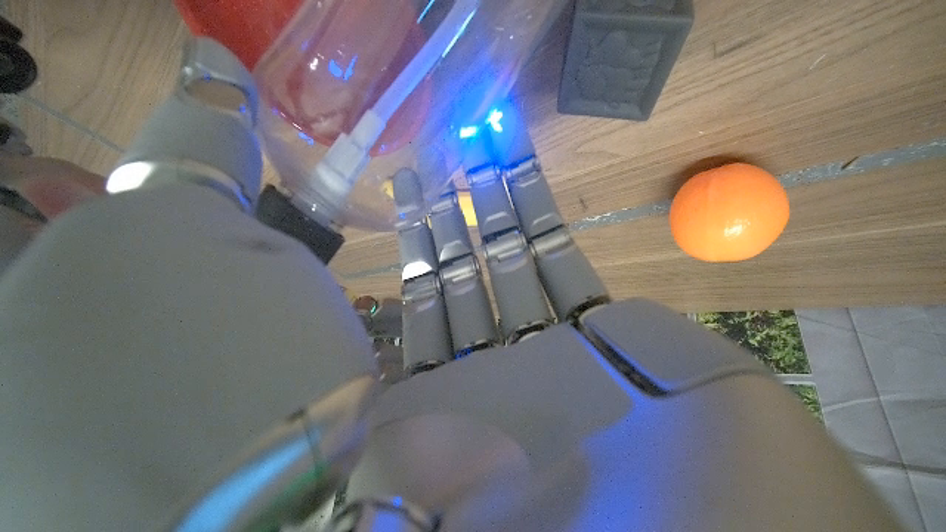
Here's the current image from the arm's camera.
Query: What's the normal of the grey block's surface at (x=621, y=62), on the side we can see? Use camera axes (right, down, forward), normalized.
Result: (-0.25, 0.87, -0.43)
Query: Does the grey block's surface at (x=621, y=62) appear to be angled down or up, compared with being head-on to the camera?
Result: Down
